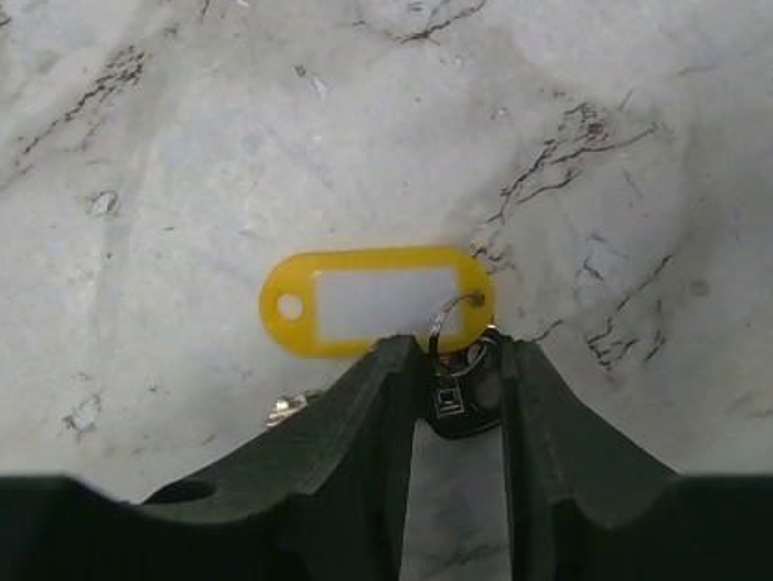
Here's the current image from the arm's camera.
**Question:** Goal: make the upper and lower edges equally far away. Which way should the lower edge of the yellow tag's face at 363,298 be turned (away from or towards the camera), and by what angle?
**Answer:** turn it towards the camera by 6 degrees

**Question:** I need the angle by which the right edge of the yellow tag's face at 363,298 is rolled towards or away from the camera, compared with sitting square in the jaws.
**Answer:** away from the camera by 4 degrees

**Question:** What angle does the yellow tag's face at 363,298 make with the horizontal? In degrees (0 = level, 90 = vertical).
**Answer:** 2 degrees

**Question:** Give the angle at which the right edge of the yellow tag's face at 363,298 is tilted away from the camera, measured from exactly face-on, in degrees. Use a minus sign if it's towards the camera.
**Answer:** -6

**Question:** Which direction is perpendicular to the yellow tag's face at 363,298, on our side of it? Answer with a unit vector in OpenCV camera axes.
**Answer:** (-0.07, 0.10, -0.99)

